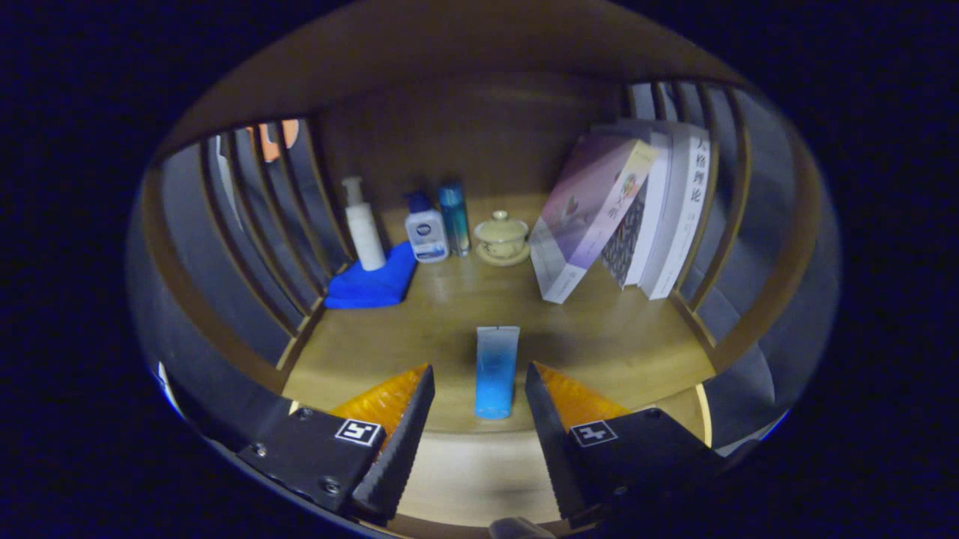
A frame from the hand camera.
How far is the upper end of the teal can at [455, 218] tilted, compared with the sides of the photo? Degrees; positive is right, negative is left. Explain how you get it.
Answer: Ends: upper [448, 180]; lower [462, 257]
Result: -10
